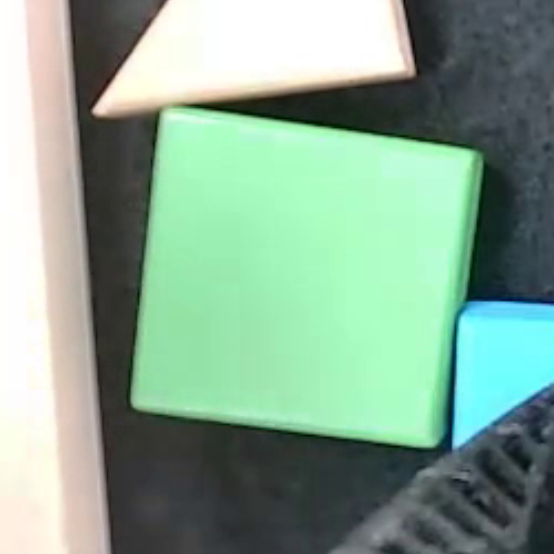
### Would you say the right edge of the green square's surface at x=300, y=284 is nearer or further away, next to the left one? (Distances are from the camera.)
nearer

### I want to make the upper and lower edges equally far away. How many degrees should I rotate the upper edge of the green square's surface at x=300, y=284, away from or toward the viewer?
turn it 6 deg away from the viewer

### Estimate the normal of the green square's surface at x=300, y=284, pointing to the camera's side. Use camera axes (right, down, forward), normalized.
(-0.36, 0.09, -0.93)

